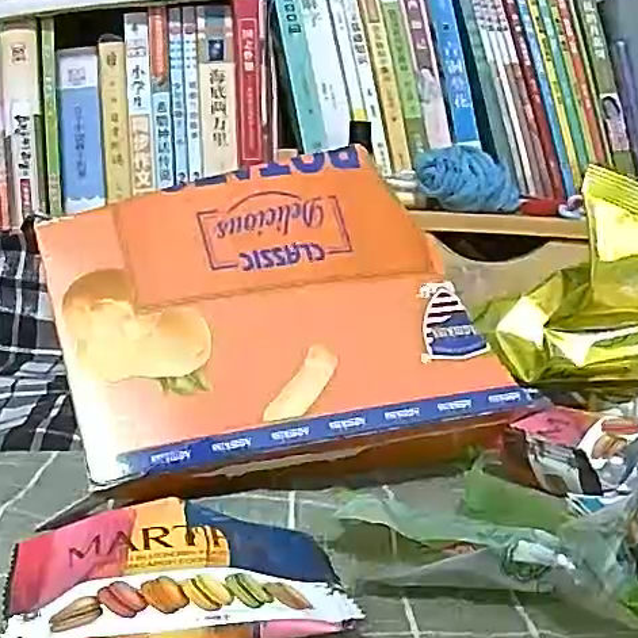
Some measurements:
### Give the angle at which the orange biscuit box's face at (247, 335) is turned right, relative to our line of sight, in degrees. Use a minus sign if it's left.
13

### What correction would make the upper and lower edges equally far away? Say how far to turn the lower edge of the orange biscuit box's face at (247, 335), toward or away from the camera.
turn it 22° away from the camera

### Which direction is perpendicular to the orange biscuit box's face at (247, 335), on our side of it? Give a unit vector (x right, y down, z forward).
(0.27, -0.38, -0.89)

